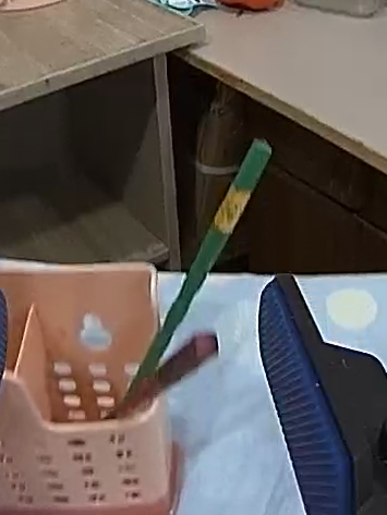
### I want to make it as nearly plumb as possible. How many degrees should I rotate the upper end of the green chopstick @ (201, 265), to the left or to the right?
turn it 32 degrees to the left

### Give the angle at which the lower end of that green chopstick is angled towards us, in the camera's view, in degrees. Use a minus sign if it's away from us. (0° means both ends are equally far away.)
-24

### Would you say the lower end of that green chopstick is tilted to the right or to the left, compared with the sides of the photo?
to the left

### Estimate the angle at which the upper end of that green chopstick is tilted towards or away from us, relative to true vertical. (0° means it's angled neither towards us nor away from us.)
17 degrees away from us

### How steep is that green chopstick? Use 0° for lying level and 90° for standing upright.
55 degrees

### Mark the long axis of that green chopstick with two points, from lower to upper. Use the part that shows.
(135, 388) and (265, 140)

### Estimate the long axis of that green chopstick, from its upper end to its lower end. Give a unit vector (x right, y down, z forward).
(-0.42, 0.82, 0.38)

